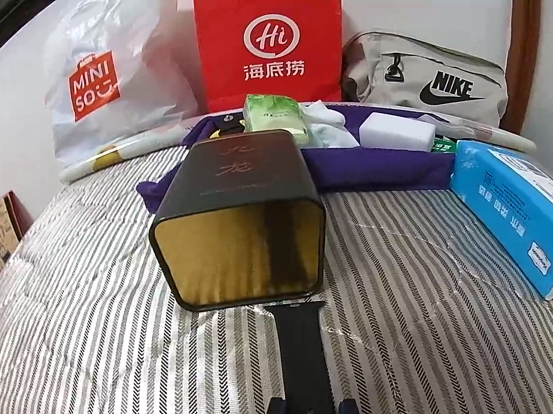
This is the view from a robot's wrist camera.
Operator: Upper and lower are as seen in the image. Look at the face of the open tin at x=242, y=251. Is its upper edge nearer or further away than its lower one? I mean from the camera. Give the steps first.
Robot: Normal (right, down, forward): (0.08, 0.49, -0.87)
Result: nearer
